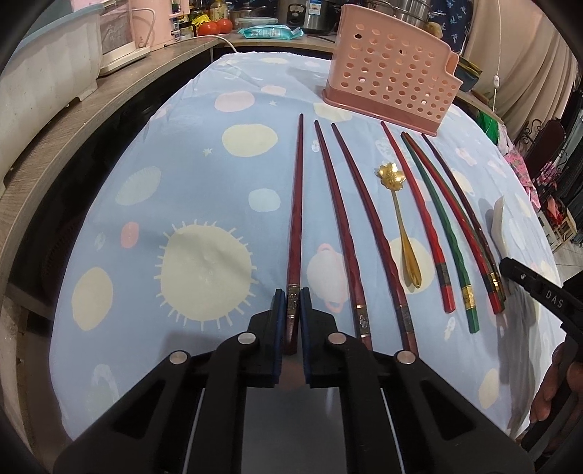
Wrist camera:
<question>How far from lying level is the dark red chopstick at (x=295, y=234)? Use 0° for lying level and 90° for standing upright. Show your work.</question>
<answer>Ends: upper (x=301, y=114); lower (x=289, y=354)
Axis, lower to upper (right, down, forward): x=0.05, y=-0.85, z=0.53
Up: x=0.10, y=-0.50, z=-0.86
Result: 1°</answer>
